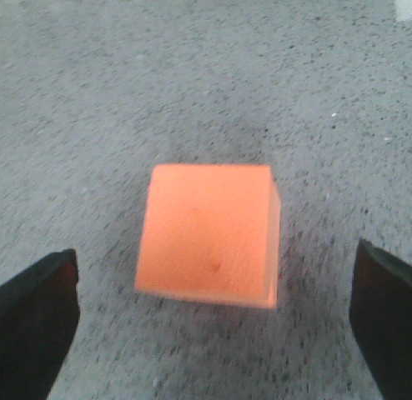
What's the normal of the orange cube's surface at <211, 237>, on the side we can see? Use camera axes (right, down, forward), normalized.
[-0.26, -0.30, -0.92]
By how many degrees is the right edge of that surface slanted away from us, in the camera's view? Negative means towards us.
-15
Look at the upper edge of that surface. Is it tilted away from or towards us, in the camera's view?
Away
